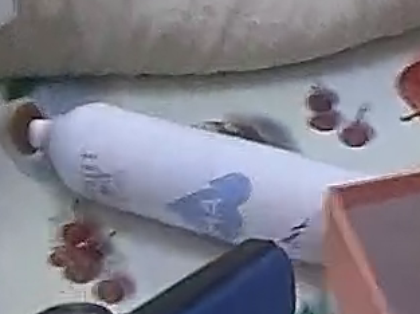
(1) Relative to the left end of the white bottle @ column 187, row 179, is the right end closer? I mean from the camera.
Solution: Yes
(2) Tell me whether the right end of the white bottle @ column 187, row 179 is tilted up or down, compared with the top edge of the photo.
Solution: Down
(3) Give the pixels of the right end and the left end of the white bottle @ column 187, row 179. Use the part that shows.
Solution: column 347, row 224 and column 30, row 129
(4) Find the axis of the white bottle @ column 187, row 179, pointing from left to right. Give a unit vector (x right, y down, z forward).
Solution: x=0.91, y=0.24, z=-0.35
